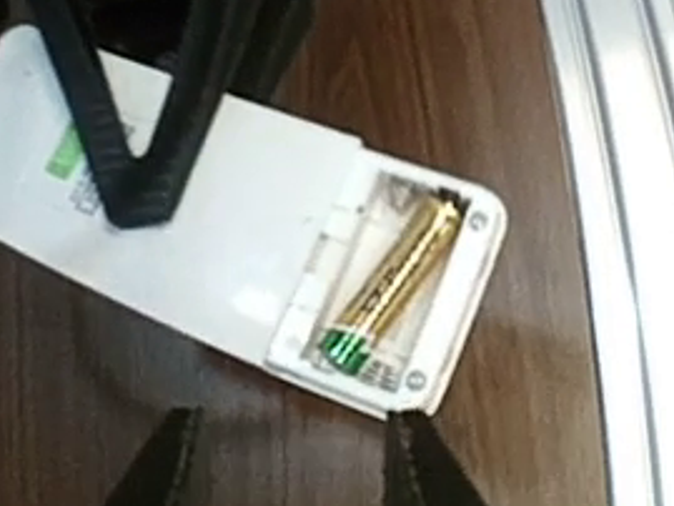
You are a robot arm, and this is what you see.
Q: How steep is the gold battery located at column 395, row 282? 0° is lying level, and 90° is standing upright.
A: 1°
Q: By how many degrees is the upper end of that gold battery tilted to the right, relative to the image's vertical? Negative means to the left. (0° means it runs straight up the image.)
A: 36
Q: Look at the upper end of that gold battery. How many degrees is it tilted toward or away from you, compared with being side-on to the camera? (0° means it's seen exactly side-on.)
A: away from me by 6°
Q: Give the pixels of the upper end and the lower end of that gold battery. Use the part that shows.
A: column 455, row 198 and column 333, row 364
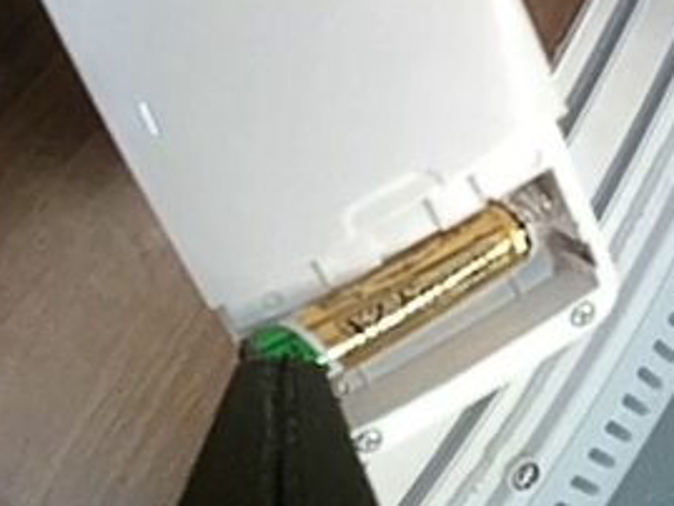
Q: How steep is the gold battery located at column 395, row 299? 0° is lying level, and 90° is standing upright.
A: 6°
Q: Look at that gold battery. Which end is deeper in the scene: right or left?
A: the right end
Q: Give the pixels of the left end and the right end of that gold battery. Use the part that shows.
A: column 262, row 367 and column 524, row 225
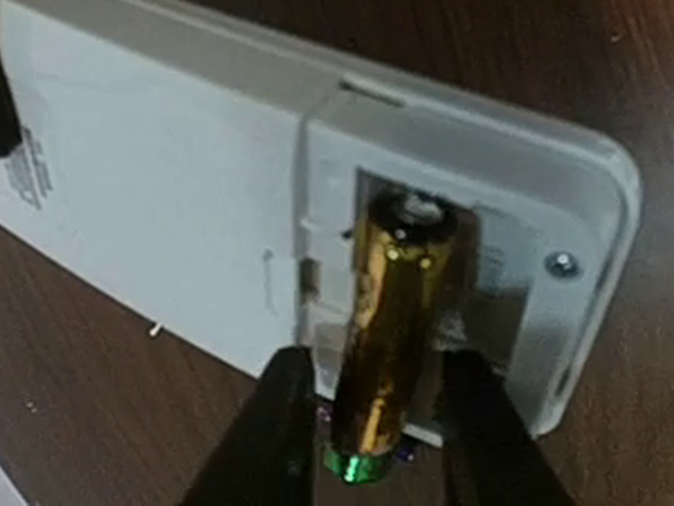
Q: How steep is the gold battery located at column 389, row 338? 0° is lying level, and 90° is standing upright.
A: 5°
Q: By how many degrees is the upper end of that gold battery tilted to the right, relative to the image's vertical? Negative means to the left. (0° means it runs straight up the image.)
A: 11
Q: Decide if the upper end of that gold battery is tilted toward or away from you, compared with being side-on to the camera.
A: toward me
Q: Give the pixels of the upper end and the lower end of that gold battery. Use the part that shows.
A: column 417, row 192 and column 358, row 484
